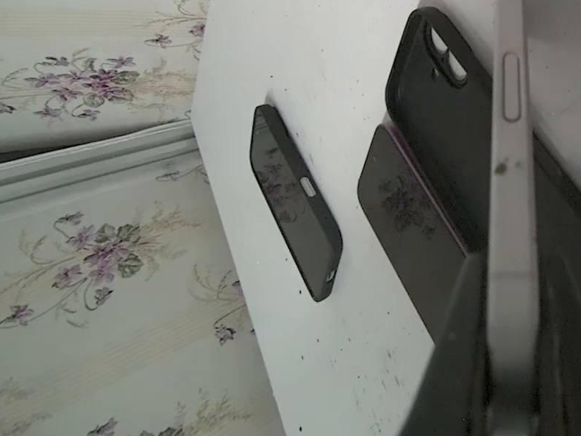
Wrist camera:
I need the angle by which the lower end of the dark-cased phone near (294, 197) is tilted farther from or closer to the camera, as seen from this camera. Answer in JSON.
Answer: {"direction": "closer", "degrees": 24}
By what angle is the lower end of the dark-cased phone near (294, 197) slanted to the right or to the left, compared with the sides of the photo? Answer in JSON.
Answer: {"direction": "right", "degrees": 22}
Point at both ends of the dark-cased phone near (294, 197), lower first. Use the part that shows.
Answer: (333, 292) and (257, 106)
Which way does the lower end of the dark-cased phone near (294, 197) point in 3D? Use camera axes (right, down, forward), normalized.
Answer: x=0.40, y=0.83, z=-0.38
